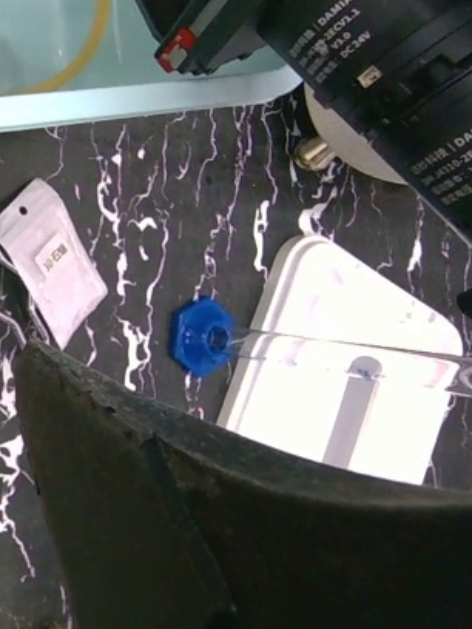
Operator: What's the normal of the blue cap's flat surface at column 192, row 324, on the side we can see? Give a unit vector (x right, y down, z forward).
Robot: (0.71, 0.03, -0.70)
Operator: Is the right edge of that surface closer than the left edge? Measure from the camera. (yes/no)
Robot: no
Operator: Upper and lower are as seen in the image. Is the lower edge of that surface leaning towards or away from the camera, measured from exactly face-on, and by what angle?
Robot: away by 3 degrees
